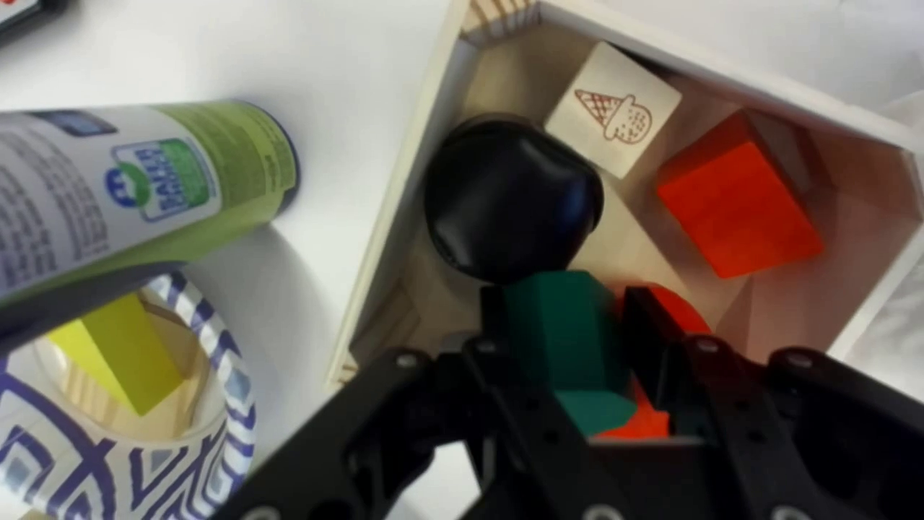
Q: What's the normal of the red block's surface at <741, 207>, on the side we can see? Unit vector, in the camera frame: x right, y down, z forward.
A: [-0.40, 0.47, -0.79]
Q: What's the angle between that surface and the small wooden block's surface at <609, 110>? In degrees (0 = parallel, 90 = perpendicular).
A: 19 degrees
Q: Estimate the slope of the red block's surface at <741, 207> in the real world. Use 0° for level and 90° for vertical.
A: 20 degrees
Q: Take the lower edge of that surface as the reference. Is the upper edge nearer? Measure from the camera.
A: yep
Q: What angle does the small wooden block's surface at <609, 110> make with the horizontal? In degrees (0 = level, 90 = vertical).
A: 3 degrees
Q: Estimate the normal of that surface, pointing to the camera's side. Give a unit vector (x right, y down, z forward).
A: [-0.13, 0.34, -0.93]
